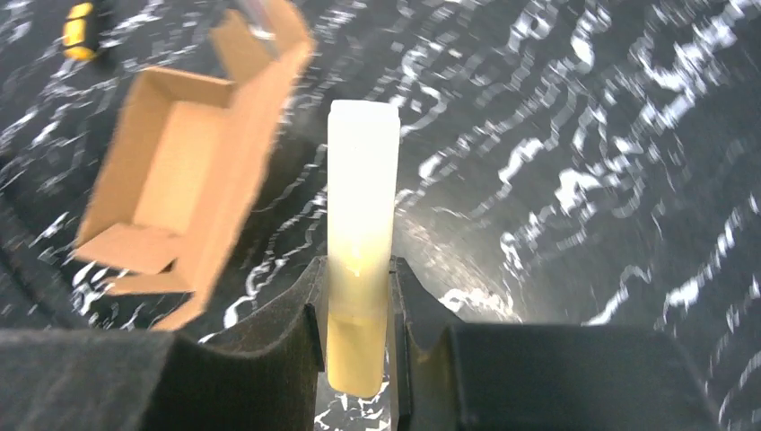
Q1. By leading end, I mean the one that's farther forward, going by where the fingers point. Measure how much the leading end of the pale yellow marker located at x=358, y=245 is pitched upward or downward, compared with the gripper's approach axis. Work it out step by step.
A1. Ends: upper x=365, y=101; lower x=352, y=397
Axis, lower to upper (right, down, forward): x=0.06, y=-0.95, z=-0.30
Fingers: x=-0.01, y=-0.76, z=0.65
Result: up by 58 deg

